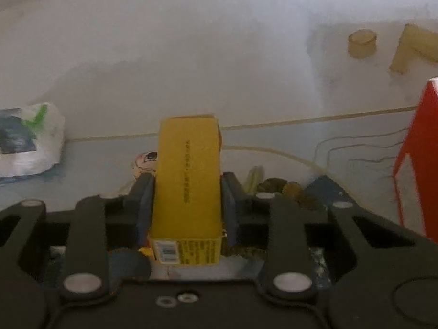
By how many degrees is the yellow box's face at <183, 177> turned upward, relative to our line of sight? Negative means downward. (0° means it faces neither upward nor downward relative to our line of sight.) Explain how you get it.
Normal (right, down, forward): [0.00, -0.58, -0.81]
Result: 34

